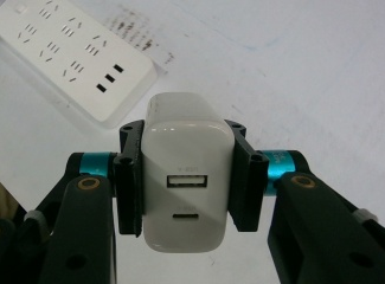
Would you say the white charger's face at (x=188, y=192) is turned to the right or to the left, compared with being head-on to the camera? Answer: right
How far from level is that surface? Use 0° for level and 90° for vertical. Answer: 33 deg
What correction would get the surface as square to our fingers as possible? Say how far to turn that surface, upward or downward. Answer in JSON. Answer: {"turn": "up", "degrees": 1}
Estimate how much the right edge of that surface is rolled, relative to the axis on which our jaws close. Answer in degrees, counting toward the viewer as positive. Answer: -1
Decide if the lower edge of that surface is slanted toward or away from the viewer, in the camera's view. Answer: away
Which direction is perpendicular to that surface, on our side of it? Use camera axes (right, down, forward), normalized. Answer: [0.16, 0.33, -0.93]
